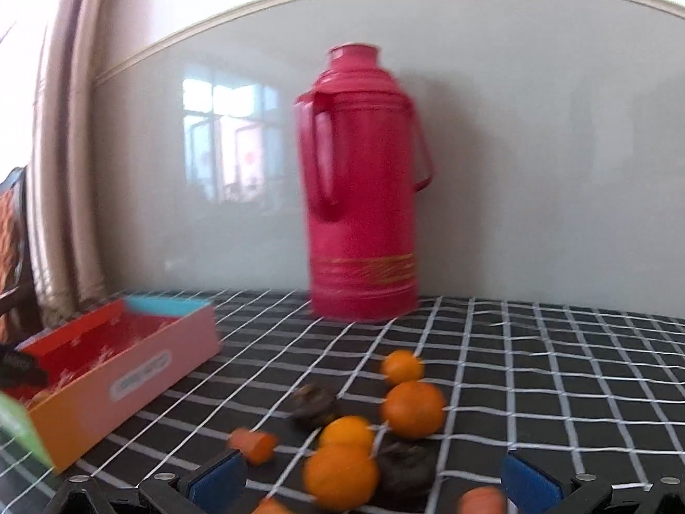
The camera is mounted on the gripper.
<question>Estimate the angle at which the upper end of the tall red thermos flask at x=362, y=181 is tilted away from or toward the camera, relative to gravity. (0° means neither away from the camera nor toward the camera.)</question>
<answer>0 deg</answer>
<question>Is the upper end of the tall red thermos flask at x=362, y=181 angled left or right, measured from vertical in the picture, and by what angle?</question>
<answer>Right by 1 deg</answer>
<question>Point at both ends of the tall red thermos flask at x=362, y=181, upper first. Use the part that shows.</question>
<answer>x=364, y=43 and x=361, y=321</answer>
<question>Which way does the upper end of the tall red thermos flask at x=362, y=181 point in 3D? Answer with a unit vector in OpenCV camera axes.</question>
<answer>(-0.01, -0.98, -0.18)</answer>
